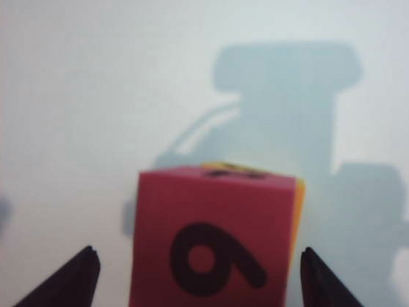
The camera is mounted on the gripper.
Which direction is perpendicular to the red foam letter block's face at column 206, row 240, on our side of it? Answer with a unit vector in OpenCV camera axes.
x=-0.26, y=0.06, z=-0.96
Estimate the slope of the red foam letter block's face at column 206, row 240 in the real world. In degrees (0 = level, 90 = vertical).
1°
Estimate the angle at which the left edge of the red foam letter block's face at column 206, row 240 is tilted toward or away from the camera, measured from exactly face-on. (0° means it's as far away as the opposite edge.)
away by 15°
